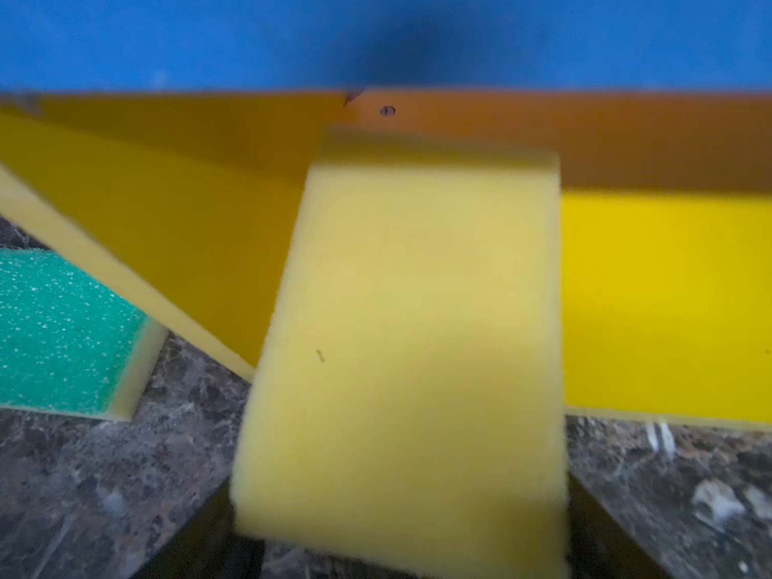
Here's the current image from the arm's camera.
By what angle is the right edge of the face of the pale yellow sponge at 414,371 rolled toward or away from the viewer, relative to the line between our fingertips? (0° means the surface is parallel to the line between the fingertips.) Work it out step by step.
Normal (right, down, forward): (-0.05, -0.32, -0.95)
Line between the fingertips: (1.00, 0.00, -0.02)
Result: 2° toward the viewer

